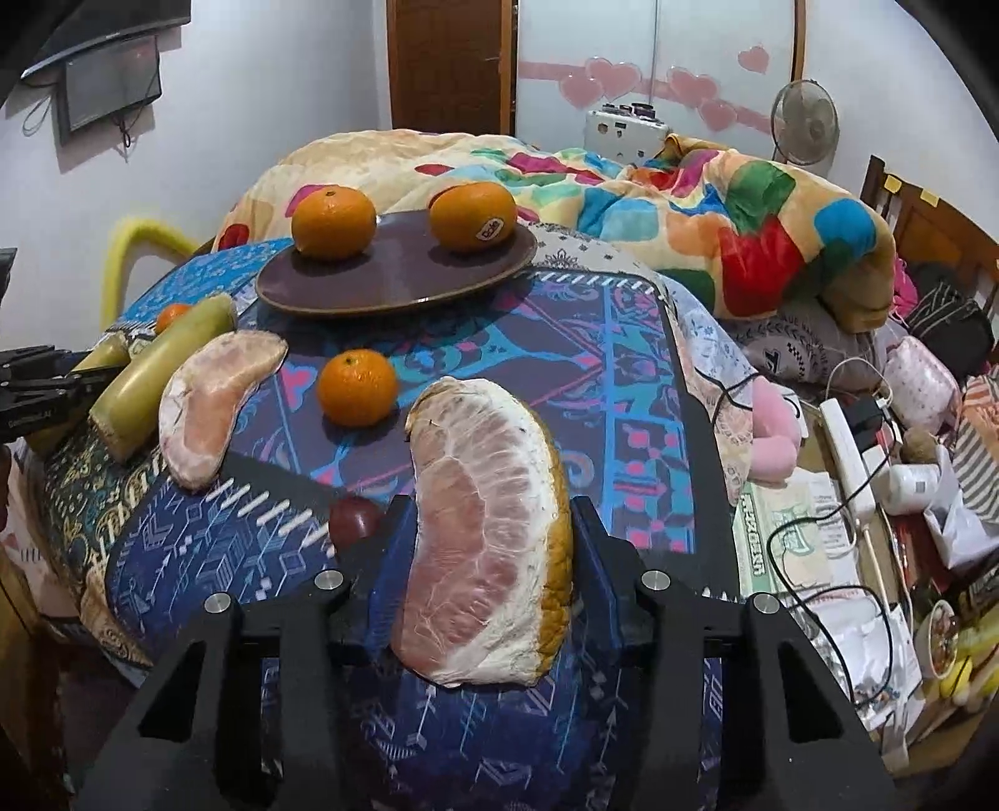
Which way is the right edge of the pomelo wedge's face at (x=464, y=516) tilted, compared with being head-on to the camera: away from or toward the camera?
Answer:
toward
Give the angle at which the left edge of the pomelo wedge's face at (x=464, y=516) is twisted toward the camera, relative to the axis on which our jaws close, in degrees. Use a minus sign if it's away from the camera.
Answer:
-26
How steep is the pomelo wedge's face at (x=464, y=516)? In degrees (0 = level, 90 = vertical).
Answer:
27 deg
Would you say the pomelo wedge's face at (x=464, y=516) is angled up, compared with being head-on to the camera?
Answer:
yes
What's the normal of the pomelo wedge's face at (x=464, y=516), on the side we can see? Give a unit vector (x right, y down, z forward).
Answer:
(-0.41, -0.58, -0.70)
